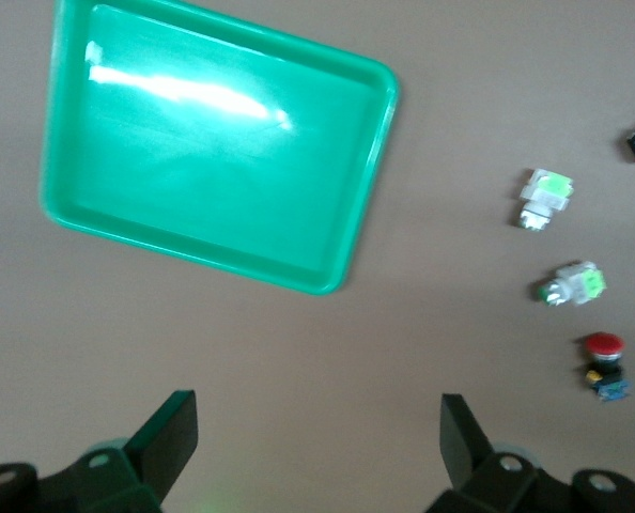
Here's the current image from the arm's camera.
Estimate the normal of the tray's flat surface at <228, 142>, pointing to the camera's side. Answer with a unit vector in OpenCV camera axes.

x=-0.06, y=0.26, z=-0.97

